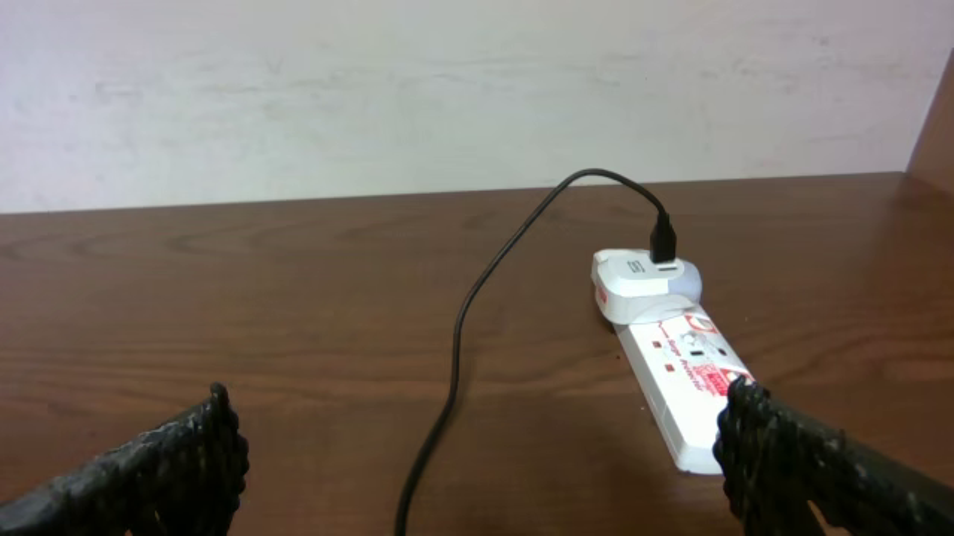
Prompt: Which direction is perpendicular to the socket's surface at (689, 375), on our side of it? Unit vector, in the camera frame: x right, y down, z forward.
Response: (-0.07, -0.86, -0.50)

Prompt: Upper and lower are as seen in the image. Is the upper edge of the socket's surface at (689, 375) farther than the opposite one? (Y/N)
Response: Y

